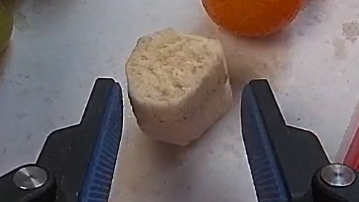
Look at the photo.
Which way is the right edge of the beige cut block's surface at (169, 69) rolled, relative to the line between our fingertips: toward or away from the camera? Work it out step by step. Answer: Normal (right, down, forward): (-0.17, -0.46, -0.87)
Line between the fingertips: (1.00, 0.00, 0.01)
Result: toward
